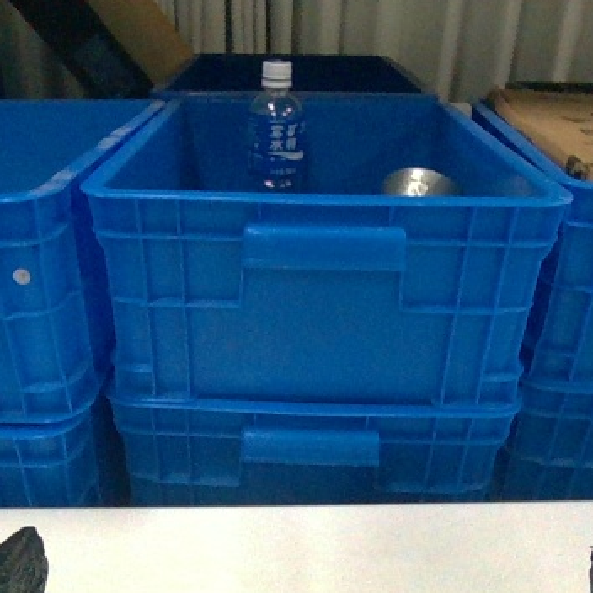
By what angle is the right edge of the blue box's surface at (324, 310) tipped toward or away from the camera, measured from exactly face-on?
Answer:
away by 3 degrees
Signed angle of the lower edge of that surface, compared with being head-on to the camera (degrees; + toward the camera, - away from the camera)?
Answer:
-27
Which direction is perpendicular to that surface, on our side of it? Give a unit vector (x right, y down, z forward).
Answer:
[0.01, 0.44, -0.90]
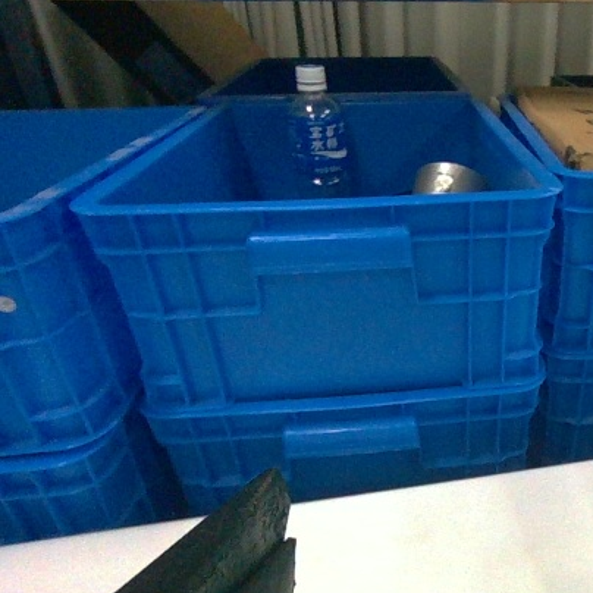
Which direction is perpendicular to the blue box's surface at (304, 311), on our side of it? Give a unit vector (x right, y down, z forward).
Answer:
[-0.11, 0.48, -0.87]
